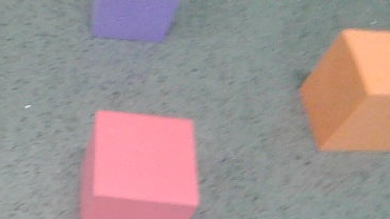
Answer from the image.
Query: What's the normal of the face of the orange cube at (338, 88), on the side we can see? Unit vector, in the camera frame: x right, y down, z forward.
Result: x=-0.93, y=-0.09, z=-0.36
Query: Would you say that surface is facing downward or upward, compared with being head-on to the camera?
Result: Up
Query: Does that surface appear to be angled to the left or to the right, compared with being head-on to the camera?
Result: Left
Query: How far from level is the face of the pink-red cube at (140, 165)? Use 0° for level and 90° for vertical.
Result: 1 degree
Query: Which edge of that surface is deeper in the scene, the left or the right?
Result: Right
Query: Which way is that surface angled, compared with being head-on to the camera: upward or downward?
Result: Up
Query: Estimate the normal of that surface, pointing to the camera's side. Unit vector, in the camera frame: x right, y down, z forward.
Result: x=0.29, y=-0.64, z=-0.71
